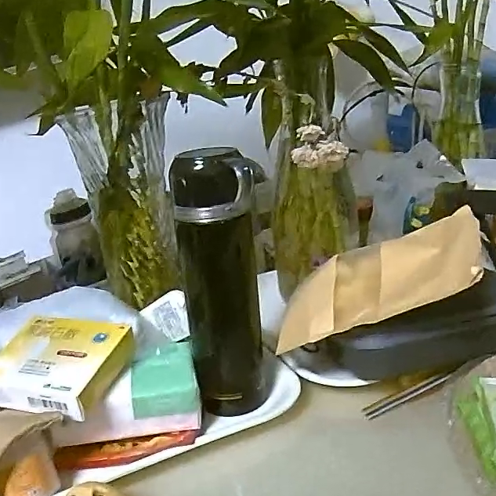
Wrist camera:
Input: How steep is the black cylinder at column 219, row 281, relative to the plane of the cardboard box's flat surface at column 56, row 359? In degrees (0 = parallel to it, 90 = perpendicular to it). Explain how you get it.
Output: Ends: upper column 207, row 148; lower column 233, row 415
Axis, lower to upper (right, down, forward): [-0.07, -0.95, -0.31]
Other normal: [-0.03, -0.89, -0.46]
Result: 80 degrees
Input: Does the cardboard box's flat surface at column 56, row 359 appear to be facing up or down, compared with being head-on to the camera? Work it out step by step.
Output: Normal (right, down, forward): [-0.03, -0.89, -0.46]
Result: up
